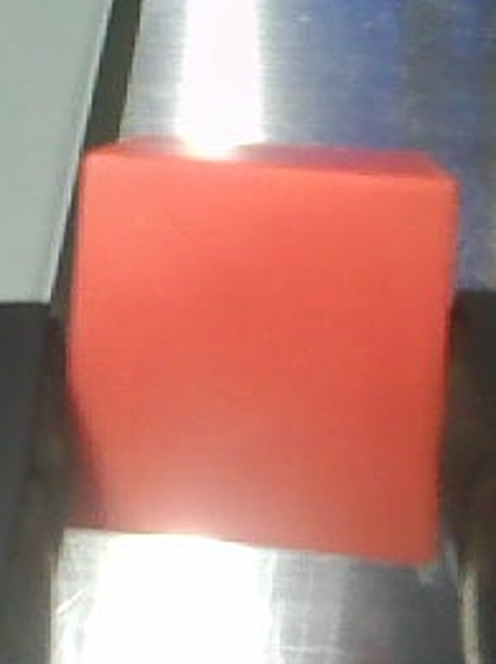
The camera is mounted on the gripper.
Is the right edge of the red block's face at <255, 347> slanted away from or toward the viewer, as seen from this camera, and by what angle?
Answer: Toward the viewer by 4°
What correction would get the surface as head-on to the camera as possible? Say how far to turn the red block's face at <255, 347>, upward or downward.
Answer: Turn it upward by 15°
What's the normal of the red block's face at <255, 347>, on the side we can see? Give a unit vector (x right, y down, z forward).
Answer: x=-0.07, y=0.25, z=-0.97
